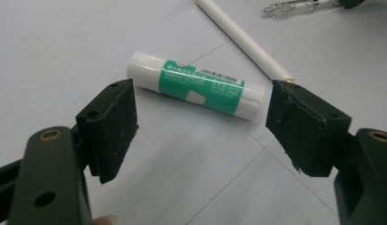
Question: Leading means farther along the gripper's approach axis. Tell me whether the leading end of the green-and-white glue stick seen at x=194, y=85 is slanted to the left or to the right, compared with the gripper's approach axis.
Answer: Left.

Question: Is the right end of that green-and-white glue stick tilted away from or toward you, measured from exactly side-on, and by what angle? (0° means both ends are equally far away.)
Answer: 12° toward.

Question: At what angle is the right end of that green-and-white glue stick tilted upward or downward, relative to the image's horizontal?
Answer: 18° down.

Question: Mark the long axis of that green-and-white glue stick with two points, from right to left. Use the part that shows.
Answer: x=259, y=106 and x=128, y=64

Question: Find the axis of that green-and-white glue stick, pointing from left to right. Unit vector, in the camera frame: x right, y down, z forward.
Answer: (0.93, 0.33, -0.14)

